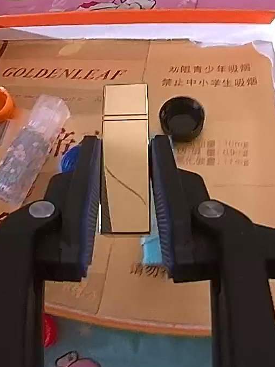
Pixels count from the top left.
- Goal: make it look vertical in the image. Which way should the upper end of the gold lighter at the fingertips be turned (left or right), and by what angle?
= 0 degrees
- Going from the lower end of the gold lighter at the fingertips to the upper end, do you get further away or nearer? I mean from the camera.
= further away
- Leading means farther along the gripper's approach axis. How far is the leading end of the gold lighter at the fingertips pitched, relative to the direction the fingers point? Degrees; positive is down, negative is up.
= -41
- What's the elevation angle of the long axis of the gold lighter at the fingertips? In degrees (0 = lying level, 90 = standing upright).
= 12 degrees
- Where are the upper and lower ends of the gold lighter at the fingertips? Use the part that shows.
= (125, 83) and (126, 235)
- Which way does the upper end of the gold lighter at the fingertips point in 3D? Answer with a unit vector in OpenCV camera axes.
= x=-0.01, y=-0.98, z=0.22
